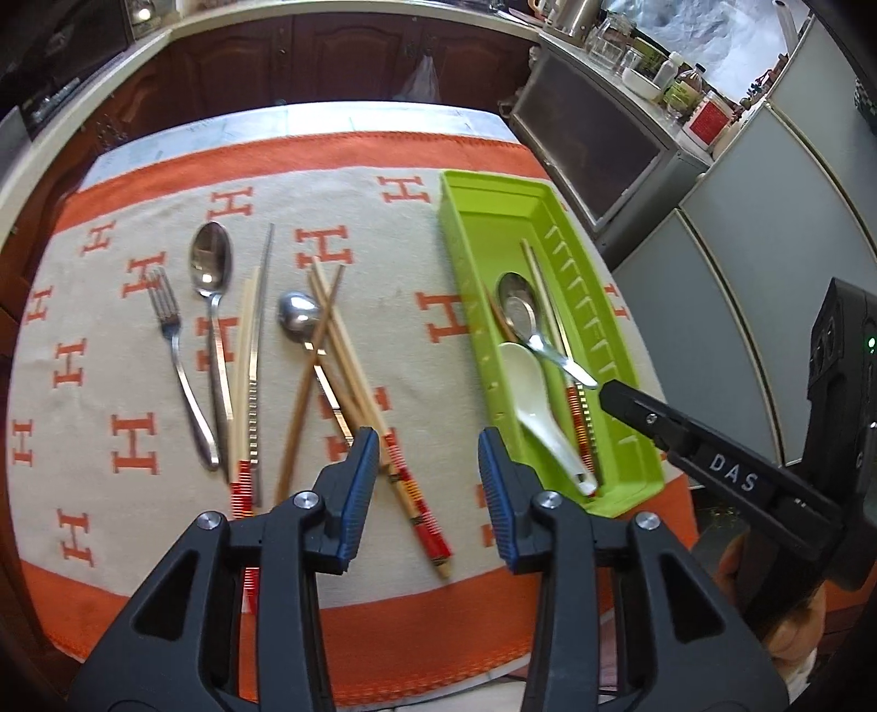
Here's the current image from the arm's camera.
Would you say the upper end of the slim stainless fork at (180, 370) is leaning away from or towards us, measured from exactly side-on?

Away.

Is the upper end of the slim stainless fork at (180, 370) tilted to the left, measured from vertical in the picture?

Yes.

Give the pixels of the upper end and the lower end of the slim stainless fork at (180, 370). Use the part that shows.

(159, 267) and (217, 469)

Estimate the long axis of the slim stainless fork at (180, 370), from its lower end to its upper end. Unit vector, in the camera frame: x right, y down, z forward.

[-0.55, -0.81, 0.20]

